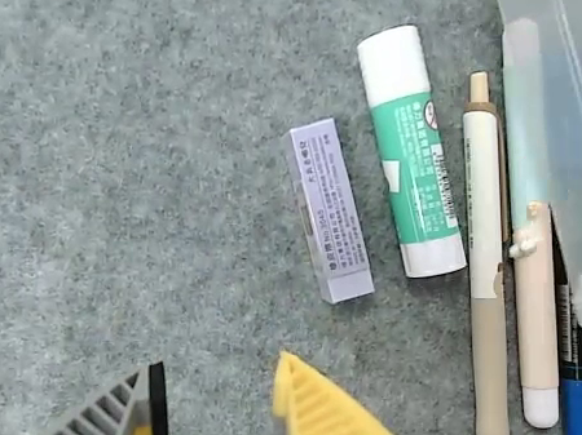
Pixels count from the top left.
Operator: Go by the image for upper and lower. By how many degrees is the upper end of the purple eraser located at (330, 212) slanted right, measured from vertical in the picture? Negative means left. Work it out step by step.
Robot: Ends: upper (306, 124); lower (353, 299)
Result: -15
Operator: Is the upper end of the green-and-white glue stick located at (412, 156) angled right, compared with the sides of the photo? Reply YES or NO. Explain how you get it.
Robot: Ends: upper (387, 29); lower (436, 276)
Result: NO
